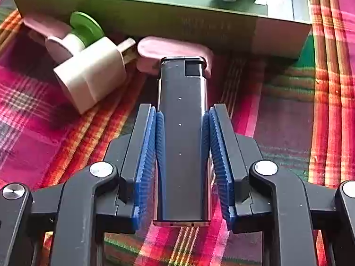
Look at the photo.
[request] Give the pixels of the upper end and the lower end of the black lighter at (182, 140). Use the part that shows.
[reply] (180, 55) and (184, 225)
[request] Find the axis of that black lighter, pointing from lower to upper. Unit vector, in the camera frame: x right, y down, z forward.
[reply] [-0.01, -0.93, 0.37]
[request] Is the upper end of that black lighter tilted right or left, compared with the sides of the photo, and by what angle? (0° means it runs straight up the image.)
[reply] left by 1 deg
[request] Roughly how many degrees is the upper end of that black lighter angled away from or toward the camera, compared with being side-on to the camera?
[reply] away from the camera by 22 deg
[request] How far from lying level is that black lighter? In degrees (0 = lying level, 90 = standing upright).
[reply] 5 deg
